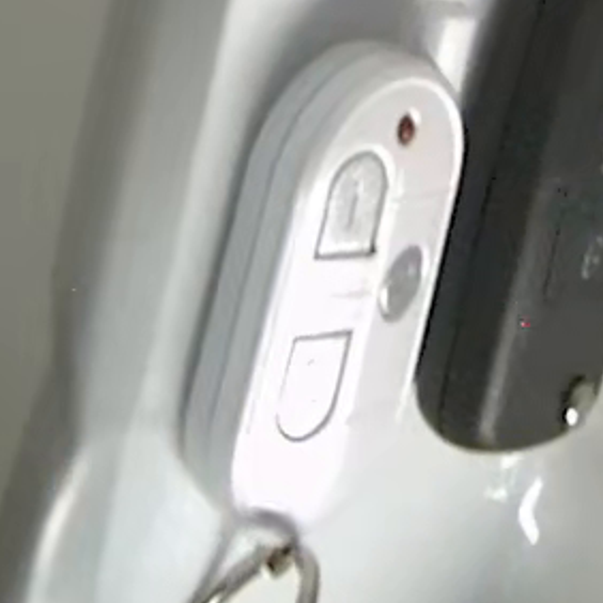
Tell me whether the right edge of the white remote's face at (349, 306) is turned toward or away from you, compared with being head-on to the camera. Away from me
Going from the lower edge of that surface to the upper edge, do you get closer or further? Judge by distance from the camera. Closer
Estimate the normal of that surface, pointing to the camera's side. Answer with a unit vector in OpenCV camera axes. [0.67, 0.44, -0.60]
